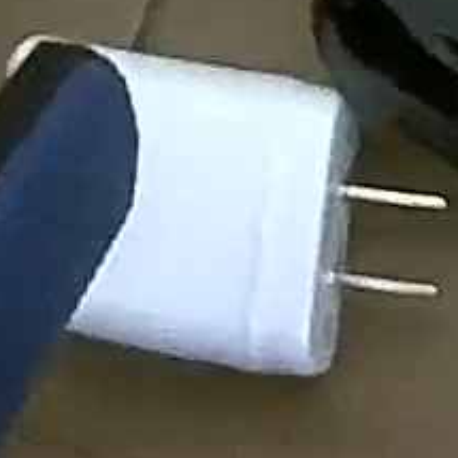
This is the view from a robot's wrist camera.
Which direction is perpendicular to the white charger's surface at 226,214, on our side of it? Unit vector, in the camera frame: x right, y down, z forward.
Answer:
[-0.24, -0.07, -0.97]
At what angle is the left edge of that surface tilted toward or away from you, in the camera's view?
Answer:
14 degrees away
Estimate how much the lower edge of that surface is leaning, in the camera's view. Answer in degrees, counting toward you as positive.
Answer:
5
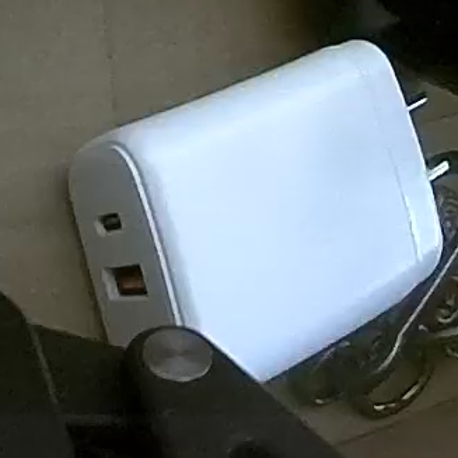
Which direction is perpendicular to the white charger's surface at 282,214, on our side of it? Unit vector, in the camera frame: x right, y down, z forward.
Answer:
[0.50, -0.09, -0.86]
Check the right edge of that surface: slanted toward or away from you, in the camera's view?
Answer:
away
